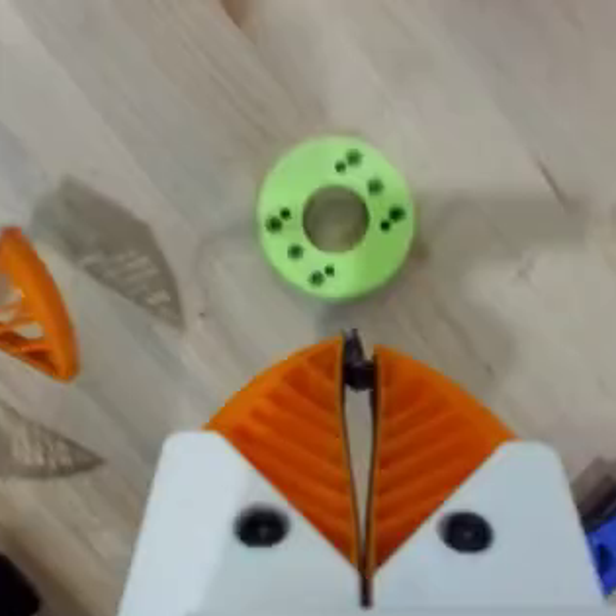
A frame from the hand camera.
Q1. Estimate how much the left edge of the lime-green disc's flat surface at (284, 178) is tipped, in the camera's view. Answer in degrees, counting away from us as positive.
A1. 5

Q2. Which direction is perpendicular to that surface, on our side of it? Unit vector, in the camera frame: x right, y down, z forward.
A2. x=-0.06, y=0.18, z=-0.98

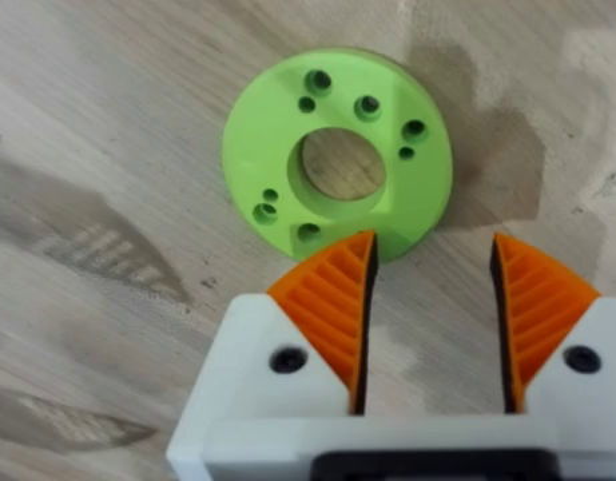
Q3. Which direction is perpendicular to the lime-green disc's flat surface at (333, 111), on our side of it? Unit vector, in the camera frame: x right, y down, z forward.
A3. x=-0.21, y=0.50, z=-0.84

